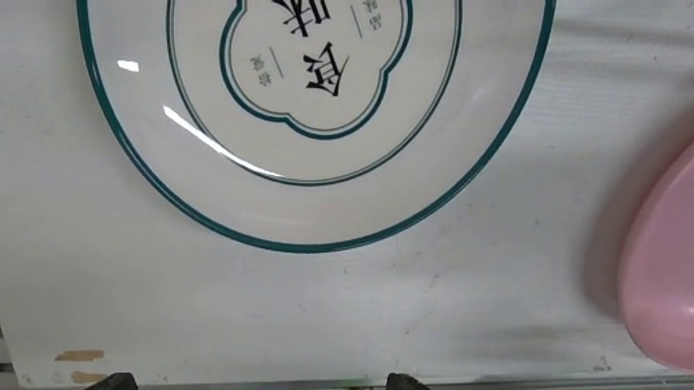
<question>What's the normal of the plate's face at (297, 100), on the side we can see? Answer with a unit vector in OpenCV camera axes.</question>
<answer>(0.19, 0.28, -0.94)</answer>
